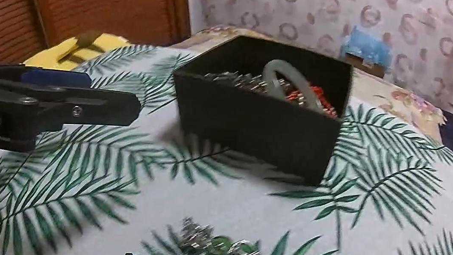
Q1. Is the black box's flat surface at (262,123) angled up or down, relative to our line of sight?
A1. Down

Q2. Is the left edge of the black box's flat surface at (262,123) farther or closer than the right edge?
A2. Farther

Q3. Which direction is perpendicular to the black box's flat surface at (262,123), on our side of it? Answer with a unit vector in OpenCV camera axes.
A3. (-0.47, 0.51, -0.72)

